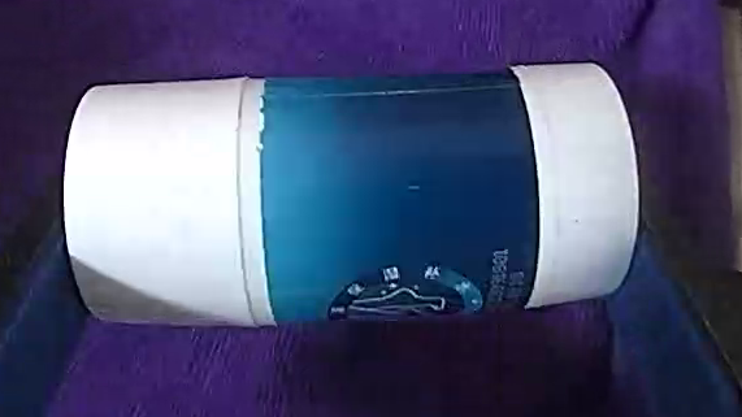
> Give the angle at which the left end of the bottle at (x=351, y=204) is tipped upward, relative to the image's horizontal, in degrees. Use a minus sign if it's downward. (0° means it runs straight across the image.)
-3
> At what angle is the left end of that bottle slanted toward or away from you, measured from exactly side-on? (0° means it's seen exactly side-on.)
1° toward me
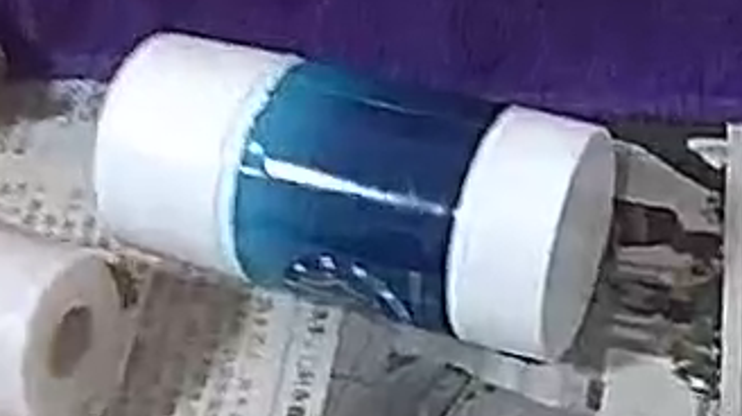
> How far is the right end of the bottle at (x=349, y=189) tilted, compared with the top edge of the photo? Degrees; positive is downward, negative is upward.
16
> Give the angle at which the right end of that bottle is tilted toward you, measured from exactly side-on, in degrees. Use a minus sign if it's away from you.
23
